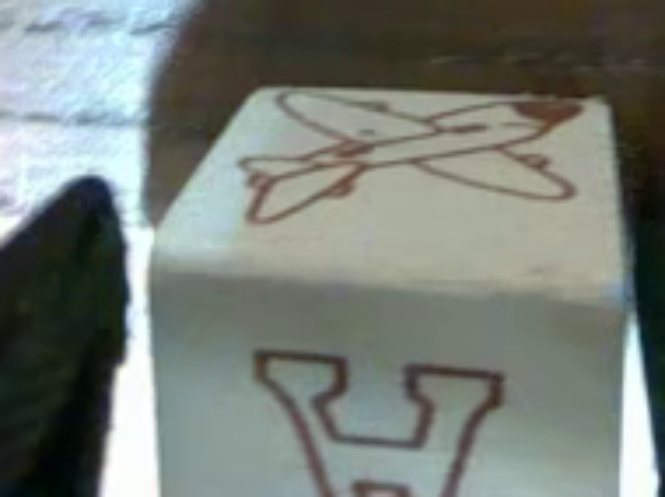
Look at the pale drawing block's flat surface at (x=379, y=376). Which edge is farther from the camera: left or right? The left edge.
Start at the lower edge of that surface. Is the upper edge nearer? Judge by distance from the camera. Yep.
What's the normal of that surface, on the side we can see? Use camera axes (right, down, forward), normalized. (-0.16, 0.49, -0.86)
